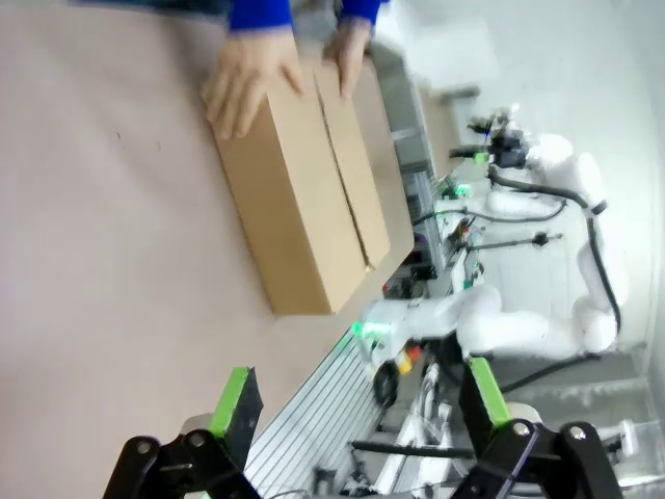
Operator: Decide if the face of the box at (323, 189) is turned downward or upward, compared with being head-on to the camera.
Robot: upward
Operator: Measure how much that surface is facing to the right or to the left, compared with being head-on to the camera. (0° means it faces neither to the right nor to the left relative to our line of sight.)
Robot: to the right by 59°
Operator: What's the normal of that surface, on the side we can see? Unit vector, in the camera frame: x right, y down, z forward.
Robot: (0.85, -0.10, -0.51)
